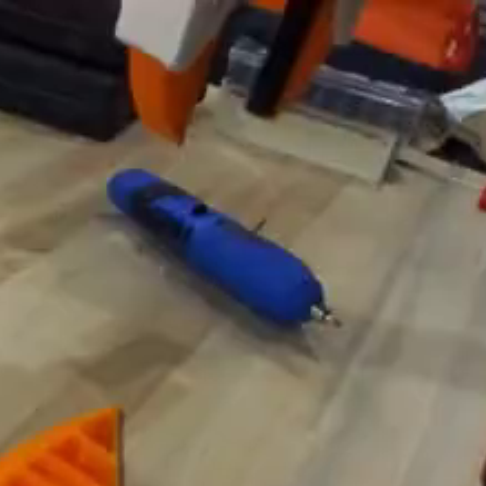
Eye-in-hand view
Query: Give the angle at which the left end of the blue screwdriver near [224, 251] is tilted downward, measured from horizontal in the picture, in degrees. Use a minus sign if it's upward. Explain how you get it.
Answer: Ends: left [111, 177]; right [336, 325]
Result: -33
